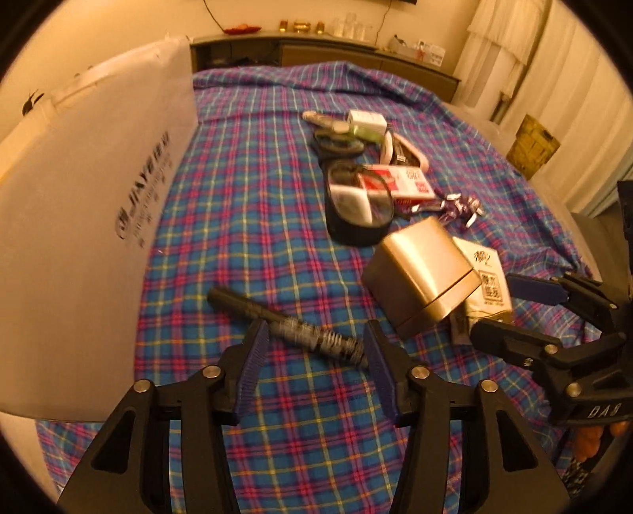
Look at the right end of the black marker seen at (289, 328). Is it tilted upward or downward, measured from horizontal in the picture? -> Downward
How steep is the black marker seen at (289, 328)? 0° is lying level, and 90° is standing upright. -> 1 deg
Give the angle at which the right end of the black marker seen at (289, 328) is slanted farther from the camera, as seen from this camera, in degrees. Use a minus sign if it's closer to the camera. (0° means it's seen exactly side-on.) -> -6
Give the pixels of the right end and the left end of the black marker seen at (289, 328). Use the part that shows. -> (370, 360) and (209, 290)
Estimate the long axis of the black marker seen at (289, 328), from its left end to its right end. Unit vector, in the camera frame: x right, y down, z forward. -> x=0.92, y=0.37, z=-0.10
